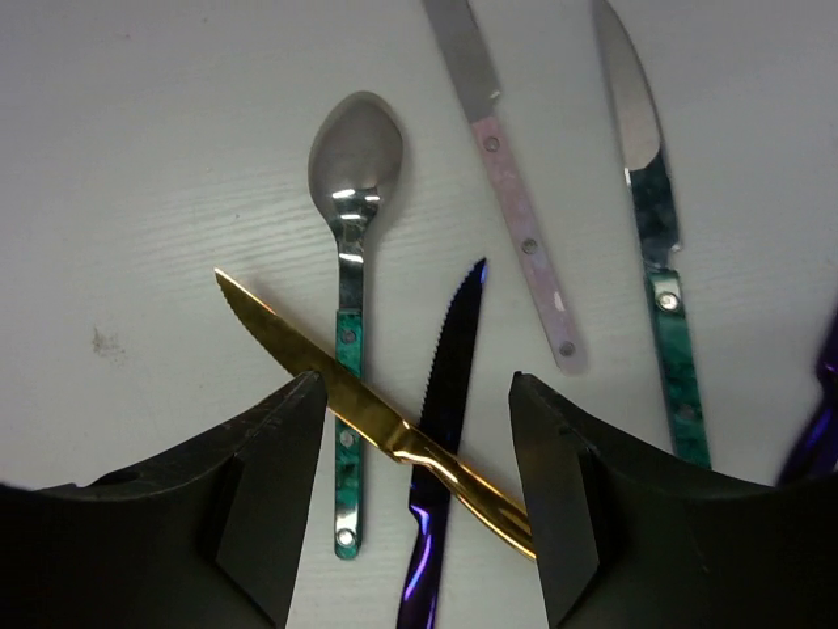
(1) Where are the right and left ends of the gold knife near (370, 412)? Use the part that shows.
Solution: (540, 549) and (207, 278)
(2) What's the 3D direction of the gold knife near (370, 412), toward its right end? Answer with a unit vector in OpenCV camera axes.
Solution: x=0.78, y=0.63, z=-0.03
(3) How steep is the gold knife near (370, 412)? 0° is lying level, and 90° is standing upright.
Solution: 3 deg.
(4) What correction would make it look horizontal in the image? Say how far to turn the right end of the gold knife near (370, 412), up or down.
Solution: Turn it up by 39 deg.
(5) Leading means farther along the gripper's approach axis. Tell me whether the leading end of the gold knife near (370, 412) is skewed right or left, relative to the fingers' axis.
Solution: Left.
